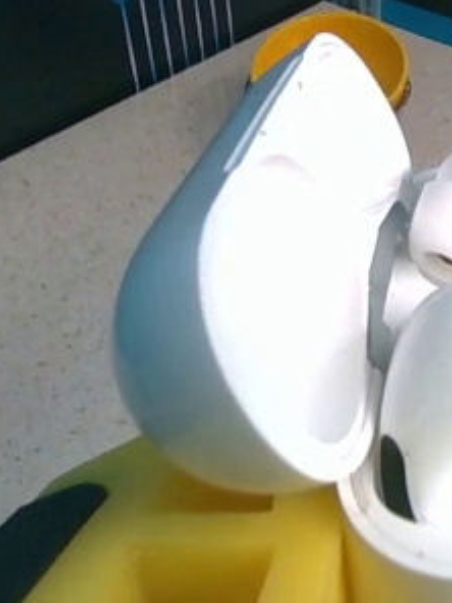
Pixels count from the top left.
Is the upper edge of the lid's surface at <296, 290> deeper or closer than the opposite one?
deeper

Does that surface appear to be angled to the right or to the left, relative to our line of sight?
right

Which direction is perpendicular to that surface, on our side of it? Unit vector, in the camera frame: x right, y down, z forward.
(0.77, -0.36, -0.52)

